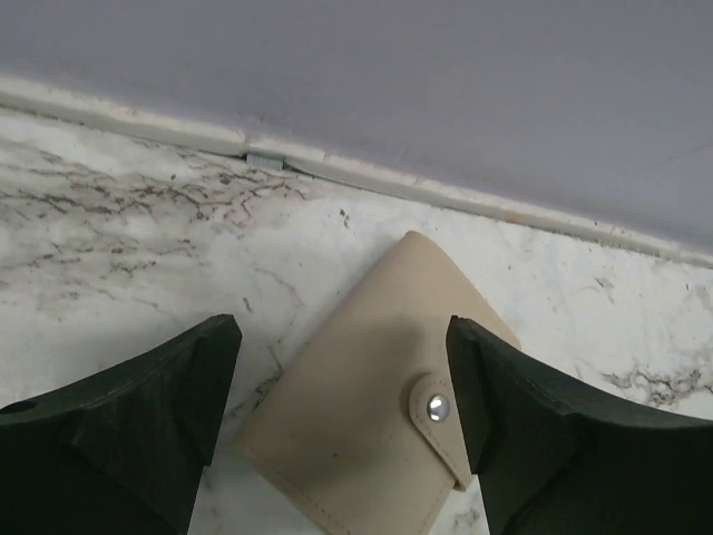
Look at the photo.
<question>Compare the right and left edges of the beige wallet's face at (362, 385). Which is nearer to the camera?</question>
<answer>The left edge.</answer>
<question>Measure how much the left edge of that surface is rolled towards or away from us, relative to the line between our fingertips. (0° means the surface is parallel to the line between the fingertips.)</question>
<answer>20° towards us.</answer>
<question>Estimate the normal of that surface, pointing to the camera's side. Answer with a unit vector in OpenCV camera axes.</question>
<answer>x=0.34, y=-0.29, z=-0.90</answer>
